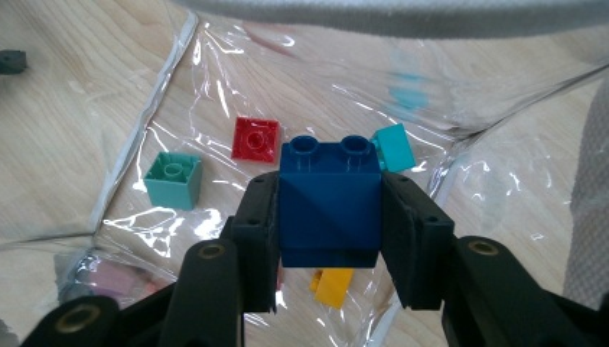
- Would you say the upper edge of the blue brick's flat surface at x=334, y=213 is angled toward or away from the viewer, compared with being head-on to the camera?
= toward
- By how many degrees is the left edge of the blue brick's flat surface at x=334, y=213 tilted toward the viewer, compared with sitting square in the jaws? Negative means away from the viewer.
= -2
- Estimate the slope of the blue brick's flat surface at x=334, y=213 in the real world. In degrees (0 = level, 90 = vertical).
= 8 degrees
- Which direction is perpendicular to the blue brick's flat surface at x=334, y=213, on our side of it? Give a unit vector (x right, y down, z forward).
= x=-0.03, y=0.09, z=-1.00
